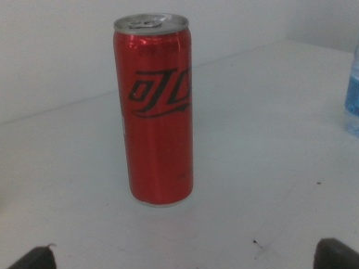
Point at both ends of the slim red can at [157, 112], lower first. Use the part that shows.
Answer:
[162, 205] and [151, 13]
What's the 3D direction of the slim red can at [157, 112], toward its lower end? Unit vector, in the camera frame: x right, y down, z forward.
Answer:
(0.02, 0.85, 0.53)
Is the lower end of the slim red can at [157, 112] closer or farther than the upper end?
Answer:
farther
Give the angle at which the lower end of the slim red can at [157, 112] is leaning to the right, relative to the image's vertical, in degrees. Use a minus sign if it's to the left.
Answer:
3
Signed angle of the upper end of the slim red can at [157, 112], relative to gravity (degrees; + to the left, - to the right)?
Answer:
-1
